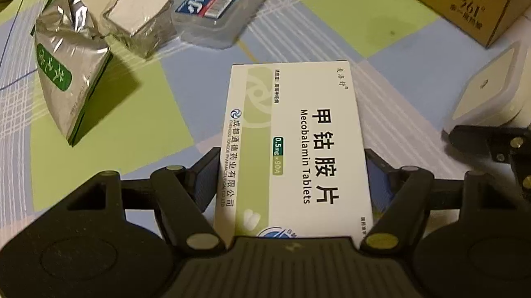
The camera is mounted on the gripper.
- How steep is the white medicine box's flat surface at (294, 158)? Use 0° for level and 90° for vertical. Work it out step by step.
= Normal (right, down, forward): (-0.12, -0.45, -0.89)
Up: (-0.10, -0.44, -0.89)
Result: 1°
